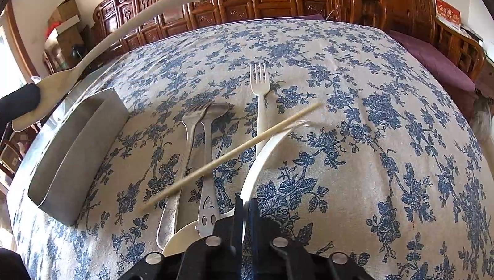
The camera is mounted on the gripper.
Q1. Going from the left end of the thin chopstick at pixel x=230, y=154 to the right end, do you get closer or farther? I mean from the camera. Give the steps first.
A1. Ends: right x=321, y=103; left x=140, y=208
Axis, left to right (right, down, forward): [0.84, -0.48, 0.23]
Result: Farther

